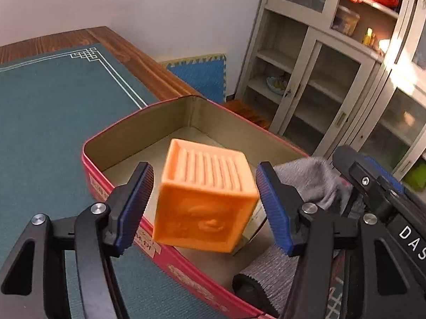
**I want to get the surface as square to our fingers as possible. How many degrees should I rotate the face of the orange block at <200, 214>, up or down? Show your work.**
Normal (right, down, forward): [0.07, 0.51, -0.86]
Fingers: [-0.05, -0.49, 0.87]
Result: turn it up by 1°

